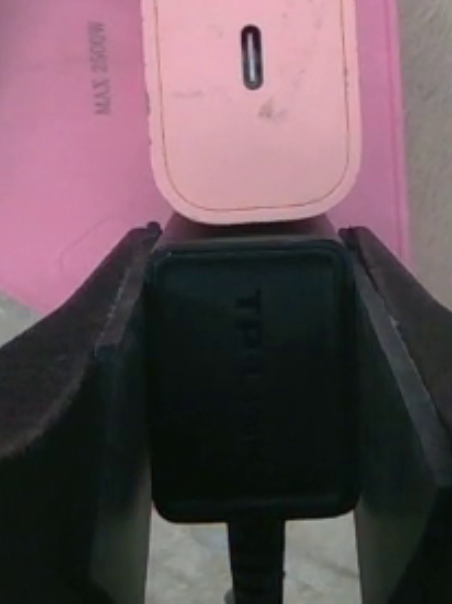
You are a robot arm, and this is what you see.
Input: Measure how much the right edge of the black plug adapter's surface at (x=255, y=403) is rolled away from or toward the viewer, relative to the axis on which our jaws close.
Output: Away by 2 degrees.
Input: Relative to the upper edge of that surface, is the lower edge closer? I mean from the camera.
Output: Nope.
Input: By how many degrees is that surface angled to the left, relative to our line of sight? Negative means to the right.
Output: -2
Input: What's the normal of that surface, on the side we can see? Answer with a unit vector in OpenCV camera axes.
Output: (0.00, 0.22, -0.97)
